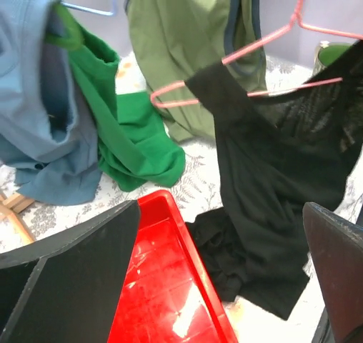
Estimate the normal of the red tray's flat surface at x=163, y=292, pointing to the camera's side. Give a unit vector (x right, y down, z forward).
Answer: [-0.17, -0.53, -0.83]
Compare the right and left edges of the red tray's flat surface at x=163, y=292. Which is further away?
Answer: the left edge
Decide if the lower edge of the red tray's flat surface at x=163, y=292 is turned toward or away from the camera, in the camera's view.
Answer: toward the camera
